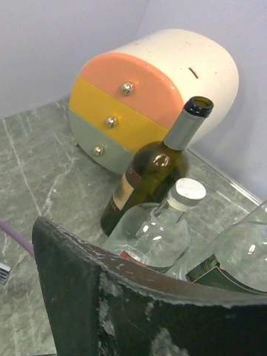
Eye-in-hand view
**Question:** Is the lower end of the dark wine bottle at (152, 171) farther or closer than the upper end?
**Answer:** farther

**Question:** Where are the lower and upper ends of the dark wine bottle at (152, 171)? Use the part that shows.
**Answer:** (101, 230) and (212, 100)

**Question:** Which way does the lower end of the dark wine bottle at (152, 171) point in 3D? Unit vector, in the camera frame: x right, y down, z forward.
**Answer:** [-0.47, 0.66, 0.59]

